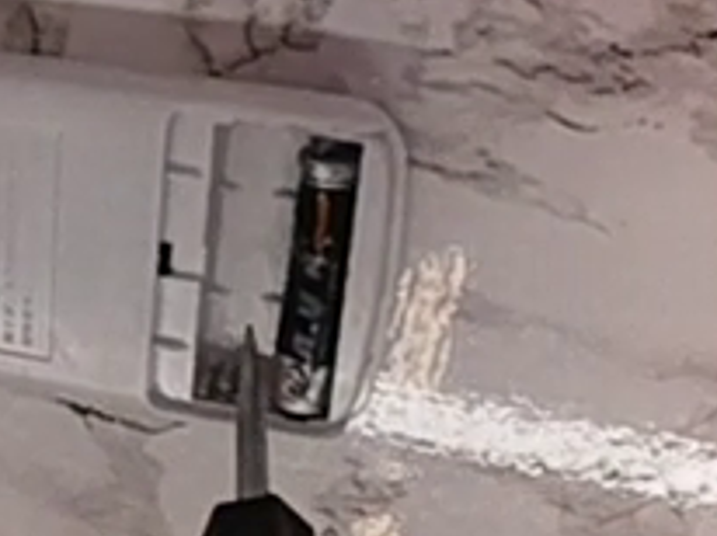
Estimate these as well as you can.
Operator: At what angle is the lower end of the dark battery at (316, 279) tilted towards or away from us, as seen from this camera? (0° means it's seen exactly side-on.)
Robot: away by 18 degrees
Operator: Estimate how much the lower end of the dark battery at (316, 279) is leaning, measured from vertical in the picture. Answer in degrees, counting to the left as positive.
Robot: 7
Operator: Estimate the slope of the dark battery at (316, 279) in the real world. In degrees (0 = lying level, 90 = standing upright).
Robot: 3 degrees
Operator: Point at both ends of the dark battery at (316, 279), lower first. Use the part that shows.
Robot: (299, 419) and (332, 140)
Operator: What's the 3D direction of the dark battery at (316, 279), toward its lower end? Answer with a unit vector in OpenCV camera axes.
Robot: (-0.12, 0.95, 0.29)
